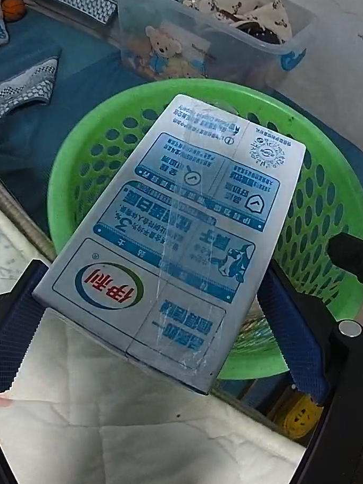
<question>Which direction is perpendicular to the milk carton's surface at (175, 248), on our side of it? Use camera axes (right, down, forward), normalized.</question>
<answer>(0.09, -0.37, -0.92)</answer>
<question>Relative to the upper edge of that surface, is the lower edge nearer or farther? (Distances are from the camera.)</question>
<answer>nearer</answer>
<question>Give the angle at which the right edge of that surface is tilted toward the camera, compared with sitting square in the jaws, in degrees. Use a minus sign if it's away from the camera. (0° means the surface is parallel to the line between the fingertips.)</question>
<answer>0</answer>
